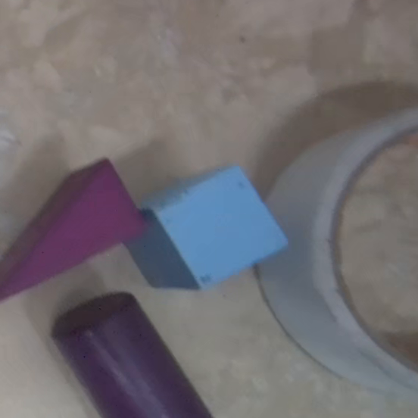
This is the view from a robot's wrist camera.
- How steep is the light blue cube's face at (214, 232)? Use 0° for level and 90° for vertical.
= 1 degree.
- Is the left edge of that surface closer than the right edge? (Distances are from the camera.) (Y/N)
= Y
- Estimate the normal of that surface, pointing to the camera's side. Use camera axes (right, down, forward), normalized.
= x=0.53, y=-0.10, z=-0.84
